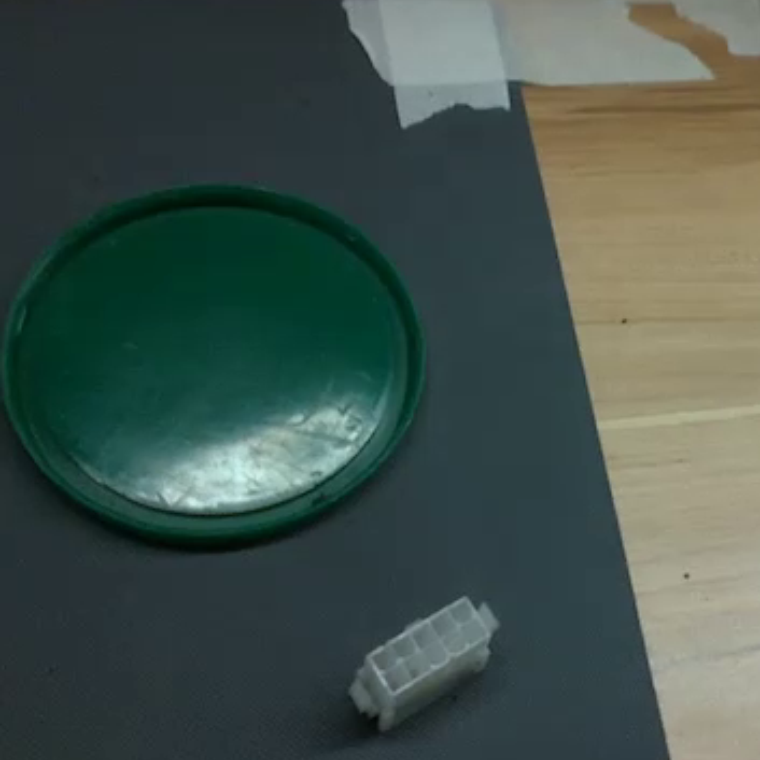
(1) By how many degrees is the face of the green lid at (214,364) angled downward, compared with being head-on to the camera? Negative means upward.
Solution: -29
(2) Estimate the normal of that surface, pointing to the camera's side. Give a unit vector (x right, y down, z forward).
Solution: [0.07, -0.47, -0.88]
